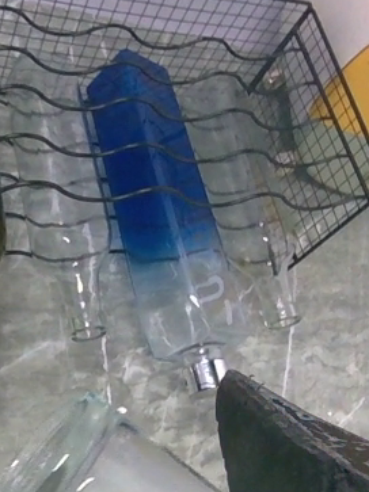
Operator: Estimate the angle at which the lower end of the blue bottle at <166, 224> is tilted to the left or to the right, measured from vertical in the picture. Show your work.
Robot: Ends: lower <212, 388>; upper <117, 52>
Result: 16 degrees to the right.
